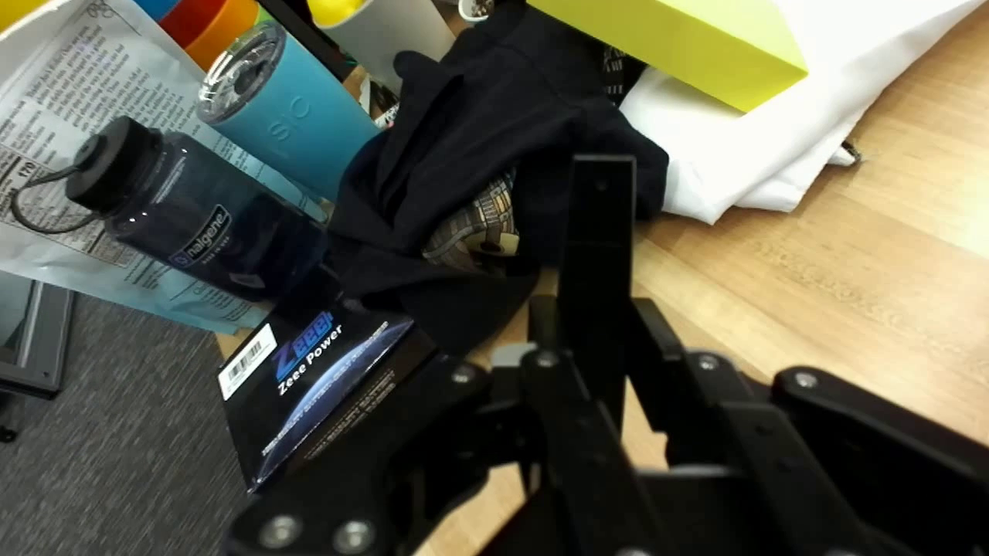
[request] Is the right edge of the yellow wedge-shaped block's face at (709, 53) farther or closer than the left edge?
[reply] Closer
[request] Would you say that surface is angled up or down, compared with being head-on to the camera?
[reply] Down
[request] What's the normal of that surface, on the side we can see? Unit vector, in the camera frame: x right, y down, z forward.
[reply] [-0.48, 0.65, -0.59]
